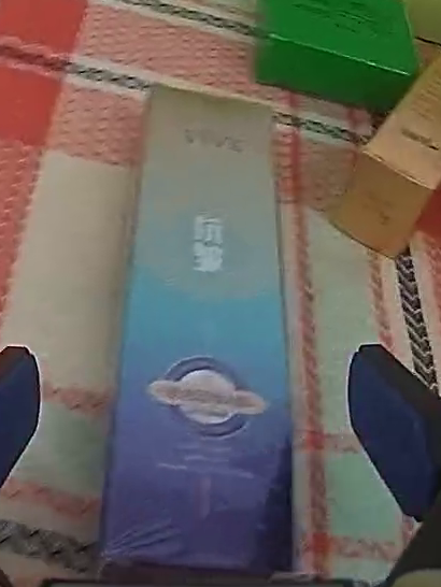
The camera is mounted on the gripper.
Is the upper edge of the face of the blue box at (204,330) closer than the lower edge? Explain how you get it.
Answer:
Normal (right, down, forward): [0.24, -0.62, -0.75]
Result: no
